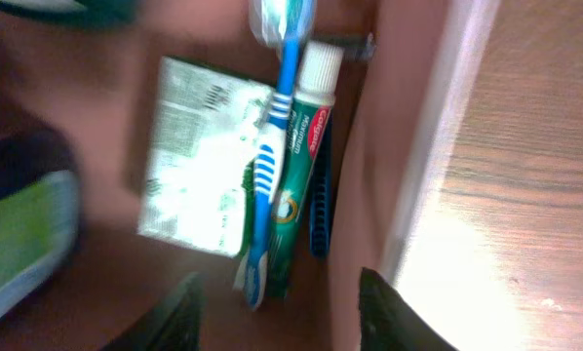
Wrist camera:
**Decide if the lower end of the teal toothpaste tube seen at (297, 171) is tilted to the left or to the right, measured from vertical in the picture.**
Left

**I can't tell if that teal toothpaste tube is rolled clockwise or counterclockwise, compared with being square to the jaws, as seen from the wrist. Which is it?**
CW

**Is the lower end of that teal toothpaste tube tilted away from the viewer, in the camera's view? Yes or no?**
Yes

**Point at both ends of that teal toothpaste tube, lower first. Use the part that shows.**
(270, 296) and (324, 43)

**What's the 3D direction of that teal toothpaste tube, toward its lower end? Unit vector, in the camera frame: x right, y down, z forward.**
(-0.18, 0.88, 0.43)

